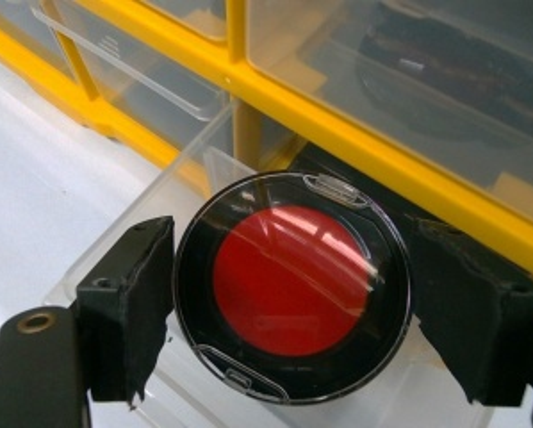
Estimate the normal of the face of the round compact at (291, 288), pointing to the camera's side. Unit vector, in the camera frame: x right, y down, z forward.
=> [0.02, -0.39, -0.92]
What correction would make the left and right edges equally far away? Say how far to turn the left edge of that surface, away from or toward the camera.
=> turn it 5° away from the camera
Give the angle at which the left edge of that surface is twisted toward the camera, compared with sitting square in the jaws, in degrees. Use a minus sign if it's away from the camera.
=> -1
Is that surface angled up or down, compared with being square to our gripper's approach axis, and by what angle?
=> 41° up
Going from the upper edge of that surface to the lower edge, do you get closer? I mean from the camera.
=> yes
